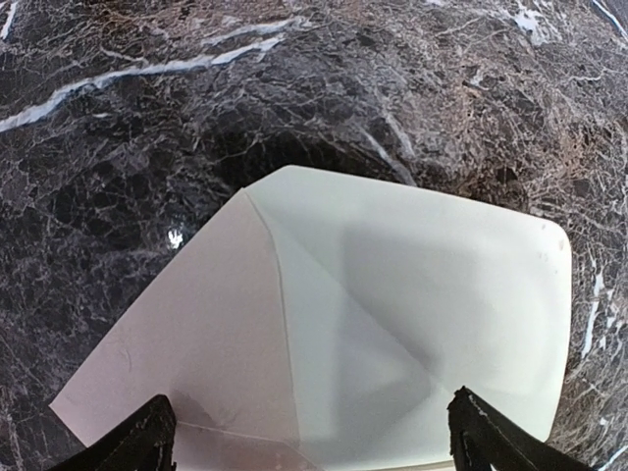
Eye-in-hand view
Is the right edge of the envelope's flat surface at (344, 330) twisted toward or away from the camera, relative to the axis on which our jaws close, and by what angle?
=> away by 5°
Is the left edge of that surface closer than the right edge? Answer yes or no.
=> yes
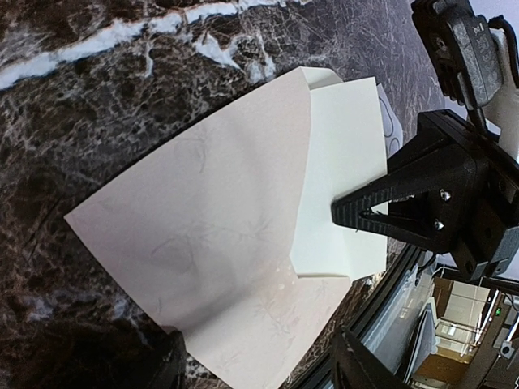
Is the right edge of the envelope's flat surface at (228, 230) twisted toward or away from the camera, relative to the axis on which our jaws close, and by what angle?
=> away by 44°
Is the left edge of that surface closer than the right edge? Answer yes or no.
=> yes
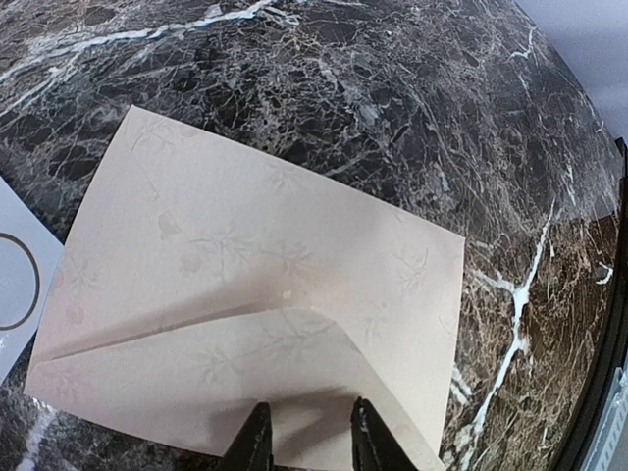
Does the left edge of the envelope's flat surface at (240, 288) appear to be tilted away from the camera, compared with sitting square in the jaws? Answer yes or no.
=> no
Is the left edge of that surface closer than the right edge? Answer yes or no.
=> yes
